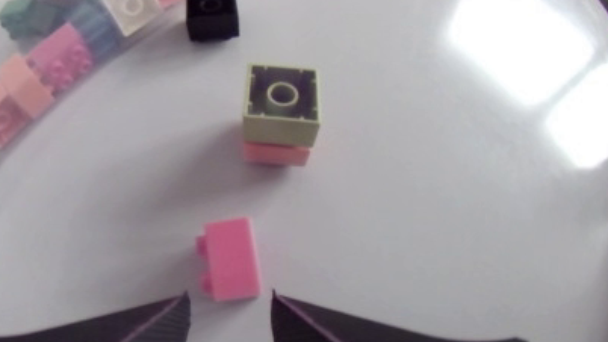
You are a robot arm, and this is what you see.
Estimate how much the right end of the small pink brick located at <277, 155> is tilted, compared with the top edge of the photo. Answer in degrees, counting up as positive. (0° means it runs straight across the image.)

-4

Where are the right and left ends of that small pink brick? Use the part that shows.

<310, 157> and <243, 152>

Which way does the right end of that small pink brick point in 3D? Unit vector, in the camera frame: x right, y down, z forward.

x=0.99, y=0.08, z=0.09

